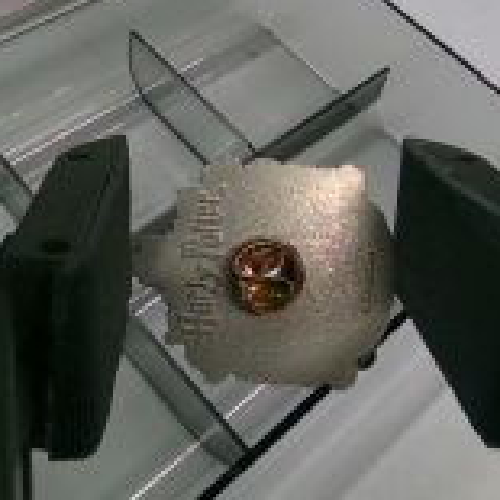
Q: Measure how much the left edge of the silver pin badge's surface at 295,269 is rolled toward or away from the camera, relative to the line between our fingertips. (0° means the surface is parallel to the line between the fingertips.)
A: 4 deg away from the camera.
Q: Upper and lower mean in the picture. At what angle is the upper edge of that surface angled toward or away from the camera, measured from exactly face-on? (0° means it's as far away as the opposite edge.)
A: 3 deg toward the camera.
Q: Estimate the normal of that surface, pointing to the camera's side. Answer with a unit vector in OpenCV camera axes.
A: x=-0.02, y=0.03, z=-1.00
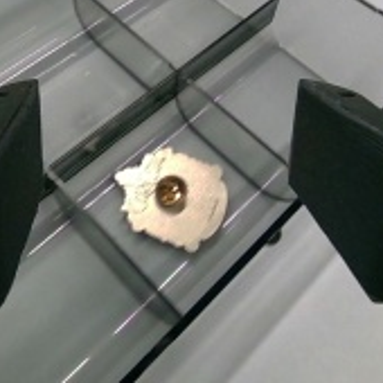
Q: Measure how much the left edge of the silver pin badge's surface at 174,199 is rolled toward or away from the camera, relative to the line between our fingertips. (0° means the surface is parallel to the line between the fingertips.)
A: 4 deg toward the camera.
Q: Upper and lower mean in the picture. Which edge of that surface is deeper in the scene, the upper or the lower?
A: The upper edge.
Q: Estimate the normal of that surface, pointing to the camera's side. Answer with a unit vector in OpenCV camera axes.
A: x=0.17, y=-0.39, z=-0.91
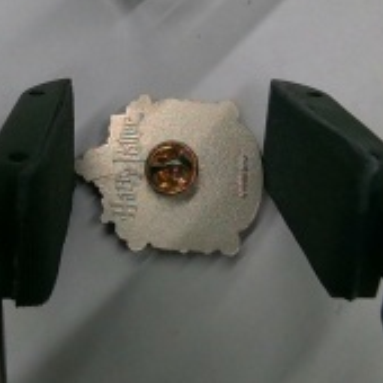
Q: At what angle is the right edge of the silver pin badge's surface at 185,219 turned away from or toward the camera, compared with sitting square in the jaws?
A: 0 deg.
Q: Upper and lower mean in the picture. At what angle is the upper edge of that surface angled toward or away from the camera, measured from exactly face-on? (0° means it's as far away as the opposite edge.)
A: 5 deg away from the camera.
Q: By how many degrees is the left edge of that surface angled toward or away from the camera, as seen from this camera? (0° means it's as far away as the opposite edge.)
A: 5 deg toward the camera.
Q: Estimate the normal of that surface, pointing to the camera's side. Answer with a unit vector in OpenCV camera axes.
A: x=0.10, y=-0.13, z=-0.99
